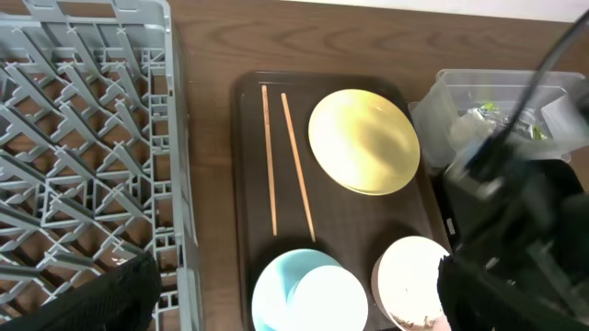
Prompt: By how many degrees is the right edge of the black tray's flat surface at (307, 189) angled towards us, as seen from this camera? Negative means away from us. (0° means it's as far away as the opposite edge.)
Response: -15

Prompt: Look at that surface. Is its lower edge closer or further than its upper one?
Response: closer

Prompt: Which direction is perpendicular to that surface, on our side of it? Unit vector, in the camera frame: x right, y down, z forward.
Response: (0.20, -0.38, -0.90)

